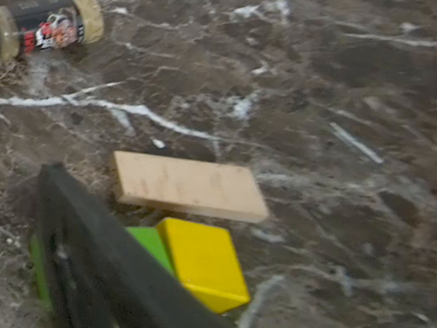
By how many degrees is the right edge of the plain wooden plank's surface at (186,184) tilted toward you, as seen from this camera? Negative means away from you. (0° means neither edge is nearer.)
-26
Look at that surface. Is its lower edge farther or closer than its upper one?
closer
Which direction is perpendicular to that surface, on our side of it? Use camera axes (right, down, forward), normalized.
x=0.43, y=-0.41, z=-0.80
